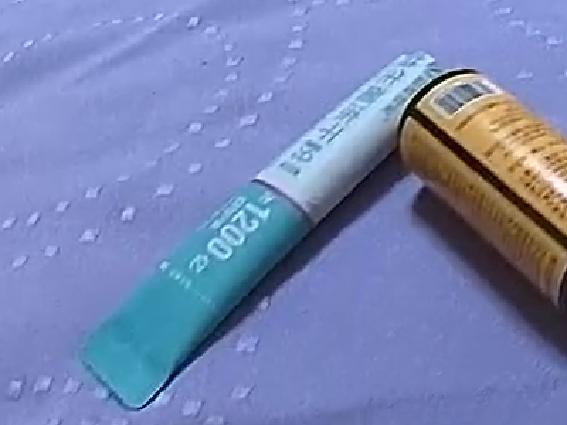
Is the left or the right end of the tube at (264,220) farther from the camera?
Right.

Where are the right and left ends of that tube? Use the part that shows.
(436,64) and (104,387)

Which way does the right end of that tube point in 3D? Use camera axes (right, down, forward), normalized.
x=0.71, y=-0.67, z=0.21

